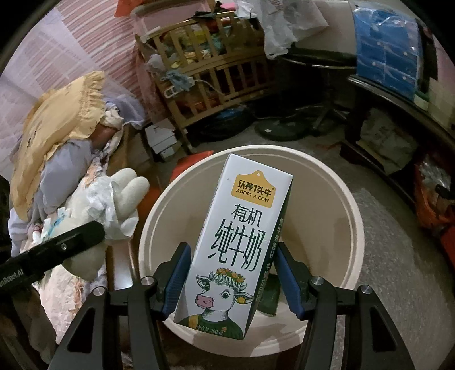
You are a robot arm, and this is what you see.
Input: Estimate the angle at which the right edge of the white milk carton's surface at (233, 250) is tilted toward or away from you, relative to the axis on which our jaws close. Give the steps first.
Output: Normal (right, down, forward): (0.04, -0.29, -0.96)
Line between the fingertips: (1.00, 0.00, 0.00)
Result: 2° away
